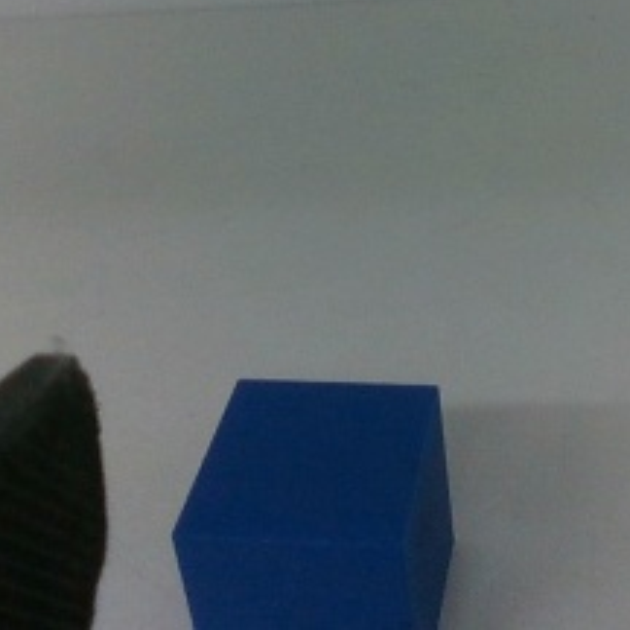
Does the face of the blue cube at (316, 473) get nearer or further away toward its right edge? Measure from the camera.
Nearer.
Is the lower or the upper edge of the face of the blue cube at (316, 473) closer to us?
The lower edge.
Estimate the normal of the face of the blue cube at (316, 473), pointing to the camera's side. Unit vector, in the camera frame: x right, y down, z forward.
[-0.13, -0.79, -0.60]
